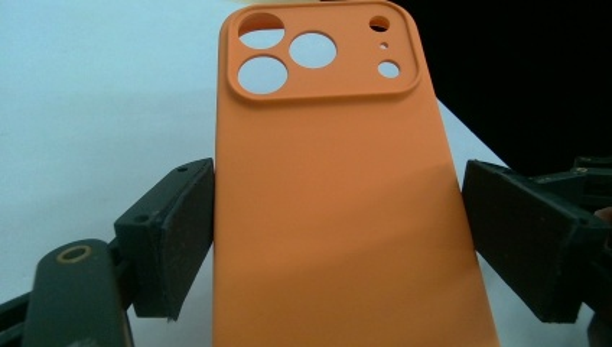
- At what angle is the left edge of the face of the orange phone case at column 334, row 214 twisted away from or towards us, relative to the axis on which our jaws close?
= 1 degree towards us
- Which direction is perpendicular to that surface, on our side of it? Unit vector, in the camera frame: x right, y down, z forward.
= [0.02, -0.23, -0.97]
